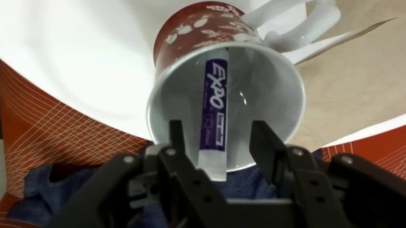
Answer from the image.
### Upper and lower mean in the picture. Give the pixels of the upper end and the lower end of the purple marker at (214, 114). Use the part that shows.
(217, 48) and (211, 180)

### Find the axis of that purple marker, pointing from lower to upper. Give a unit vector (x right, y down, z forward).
[0.06, -0.97, 0.25]

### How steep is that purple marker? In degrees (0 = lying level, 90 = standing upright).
48°

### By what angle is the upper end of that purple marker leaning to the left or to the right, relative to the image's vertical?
3° to the right

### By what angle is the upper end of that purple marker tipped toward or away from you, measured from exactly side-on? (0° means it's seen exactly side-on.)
15° away from me

